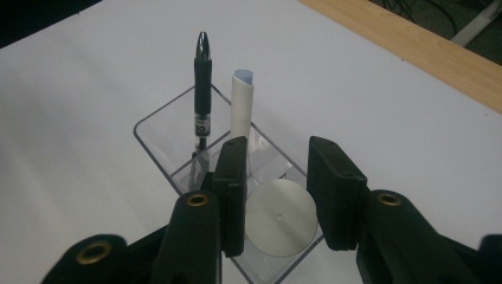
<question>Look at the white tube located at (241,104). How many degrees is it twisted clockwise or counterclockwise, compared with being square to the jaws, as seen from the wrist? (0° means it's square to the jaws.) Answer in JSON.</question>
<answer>{"direction": "CW", "degrees": 4}</answer>
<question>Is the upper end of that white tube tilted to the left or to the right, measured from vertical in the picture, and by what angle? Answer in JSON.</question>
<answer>{"direction": "right", "degrees": 3}</answer>
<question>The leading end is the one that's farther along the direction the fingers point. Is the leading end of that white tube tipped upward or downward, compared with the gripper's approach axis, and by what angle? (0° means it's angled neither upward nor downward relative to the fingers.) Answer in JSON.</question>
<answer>{"direction": "down", "degrees": 72}</answer>
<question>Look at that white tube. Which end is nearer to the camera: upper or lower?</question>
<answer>Upper.</answer>
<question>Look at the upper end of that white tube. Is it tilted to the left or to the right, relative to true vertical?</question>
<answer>Right.</answer>
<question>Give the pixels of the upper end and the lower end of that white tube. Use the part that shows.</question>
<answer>(243,70) and (239,137)</answer>
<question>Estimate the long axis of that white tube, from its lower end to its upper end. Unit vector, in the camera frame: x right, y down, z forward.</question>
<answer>(0.07, -0.81, -0.58)</answer>
